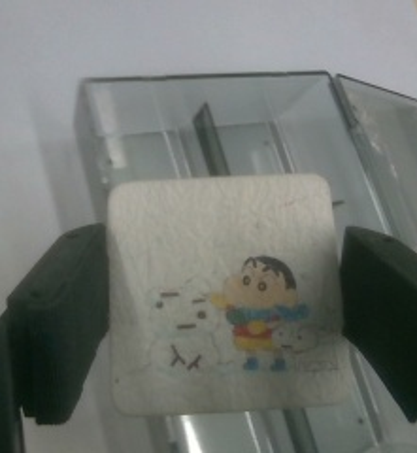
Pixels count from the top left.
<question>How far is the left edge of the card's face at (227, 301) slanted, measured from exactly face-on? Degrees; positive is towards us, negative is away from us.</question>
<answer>9</answer>
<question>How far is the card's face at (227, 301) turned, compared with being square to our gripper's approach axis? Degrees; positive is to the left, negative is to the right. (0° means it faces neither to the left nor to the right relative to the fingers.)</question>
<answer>-3</answer>
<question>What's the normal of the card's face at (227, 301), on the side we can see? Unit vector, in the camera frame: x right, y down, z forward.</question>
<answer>(0.11, -0.14, -0.98)</answer>
